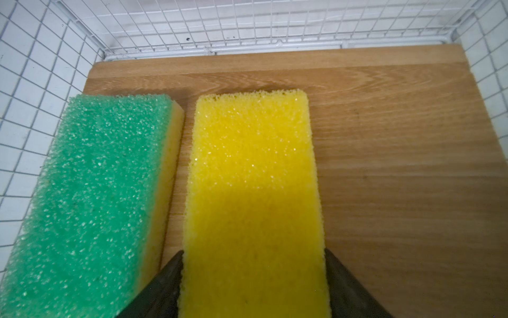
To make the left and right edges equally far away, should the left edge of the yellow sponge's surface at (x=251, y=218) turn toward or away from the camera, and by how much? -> turn it 4 degrees toward the camera
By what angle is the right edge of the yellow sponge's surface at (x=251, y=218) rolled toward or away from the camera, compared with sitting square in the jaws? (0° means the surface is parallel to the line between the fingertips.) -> 4 degrees toward the camera
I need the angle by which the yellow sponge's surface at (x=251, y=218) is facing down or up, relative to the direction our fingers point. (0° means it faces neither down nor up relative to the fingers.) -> 43 degrees up
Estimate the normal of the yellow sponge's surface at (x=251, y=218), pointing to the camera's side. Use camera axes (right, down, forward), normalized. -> x=-0.06, y=-0.27, z=-0.96
